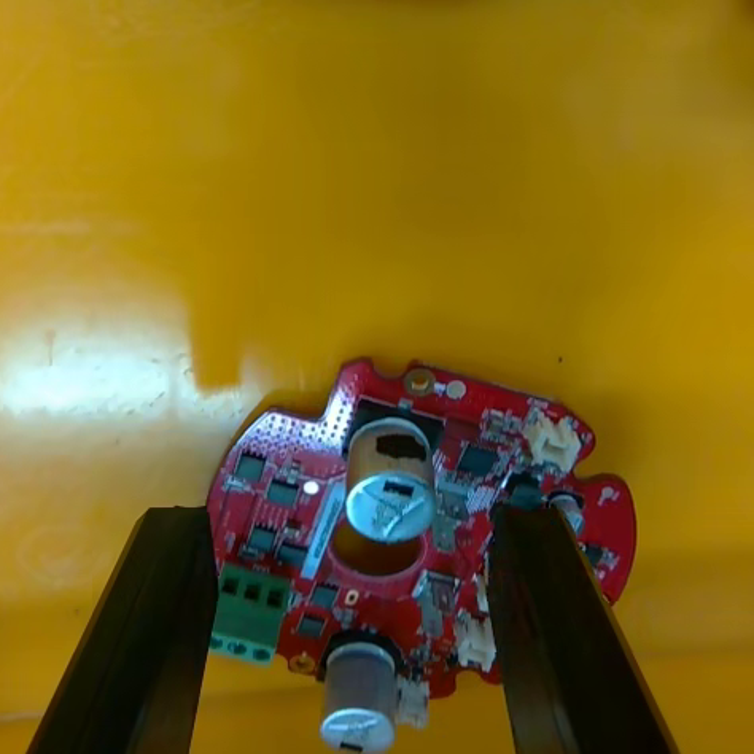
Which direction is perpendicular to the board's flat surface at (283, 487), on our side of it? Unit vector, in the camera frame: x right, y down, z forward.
(-0.02, 0.55, -0.83)

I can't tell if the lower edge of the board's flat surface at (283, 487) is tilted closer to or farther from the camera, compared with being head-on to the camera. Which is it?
farther

